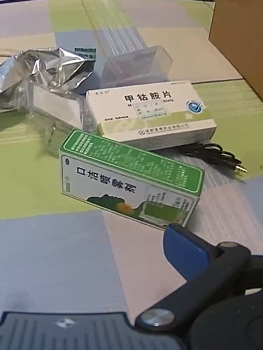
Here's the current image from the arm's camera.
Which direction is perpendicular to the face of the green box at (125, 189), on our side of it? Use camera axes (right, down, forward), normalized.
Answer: x=-0.32, y=0.68, z=-0.66
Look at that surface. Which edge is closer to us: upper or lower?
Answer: The upper edge.
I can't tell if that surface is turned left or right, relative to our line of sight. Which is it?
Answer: Left.
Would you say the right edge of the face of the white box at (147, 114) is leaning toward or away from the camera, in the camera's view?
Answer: Away from the camera.
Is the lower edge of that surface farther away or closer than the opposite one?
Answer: Closer.
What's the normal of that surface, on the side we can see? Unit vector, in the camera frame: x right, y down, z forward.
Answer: x=0.14, y=-0.45, z=-0.88
